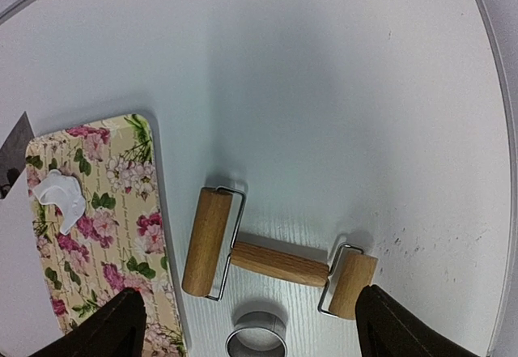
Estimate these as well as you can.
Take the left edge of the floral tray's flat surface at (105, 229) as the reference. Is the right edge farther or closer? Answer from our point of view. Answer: Closer.
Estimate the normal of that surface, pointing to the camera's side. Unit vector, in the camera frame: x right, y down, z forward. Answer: x=-0.12, y=0.05, z=-0.99
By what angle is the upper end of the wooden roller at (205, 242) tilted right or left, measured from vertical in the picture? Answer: Right by 11 degrees.
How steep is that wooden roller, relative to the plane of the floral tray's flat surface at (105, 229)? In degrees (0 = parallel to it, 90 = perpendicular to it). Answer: 1 degree.
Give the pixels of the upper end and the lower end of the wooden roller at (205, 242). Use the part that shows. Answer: (215, 189) and (195, 296)
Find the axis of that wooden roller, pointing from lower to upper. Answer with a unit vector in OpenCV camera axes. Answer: x=0.21, y=-0.98, z=-0.06
